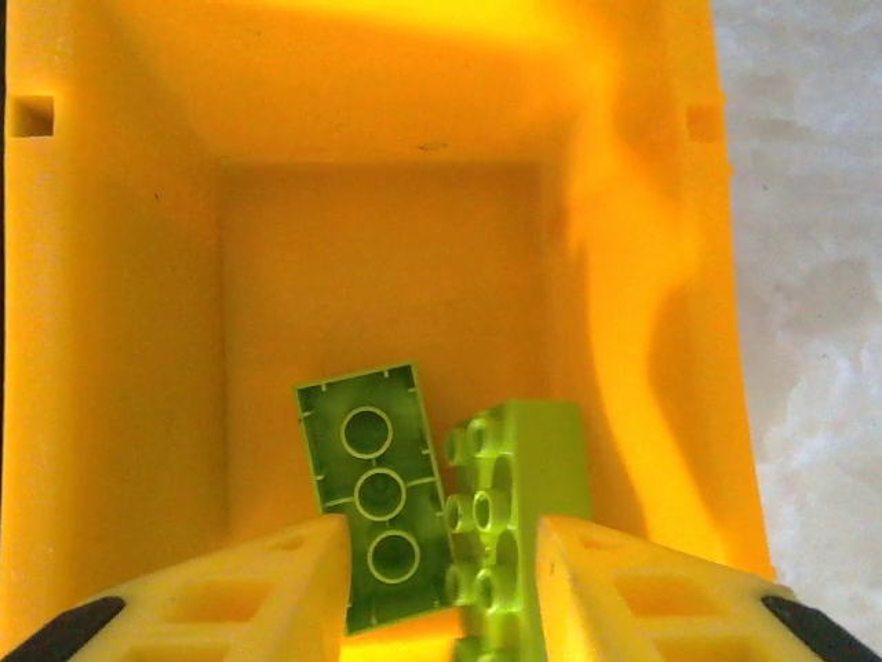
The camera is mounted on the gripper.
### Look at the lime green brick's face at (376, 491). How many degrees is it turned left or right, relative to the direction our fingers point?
right by 7 degrees

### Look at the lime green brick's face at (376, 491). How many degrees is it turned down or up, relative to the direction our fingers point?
up by 32 degrees

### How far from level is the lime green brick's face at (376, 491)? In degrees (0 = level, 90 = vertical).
2 degrees

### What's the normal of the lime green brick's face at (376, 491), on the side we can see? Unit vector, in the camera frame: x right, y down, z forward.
(0.11, -0.11, -0.99)

